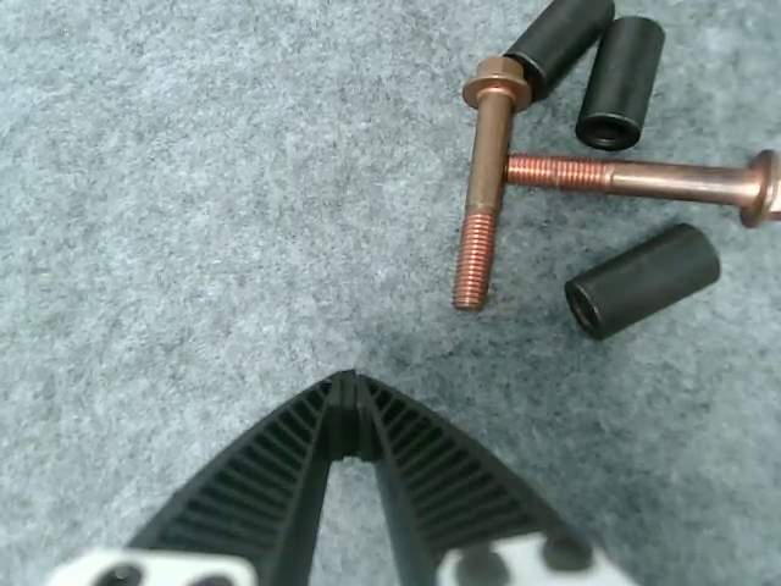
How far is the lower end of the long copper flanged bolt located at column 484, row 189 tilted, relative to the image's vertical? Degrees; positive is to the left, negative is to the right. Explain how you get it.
Ends: lower column 467, row 310; upper column 502, row 56
Result: 8
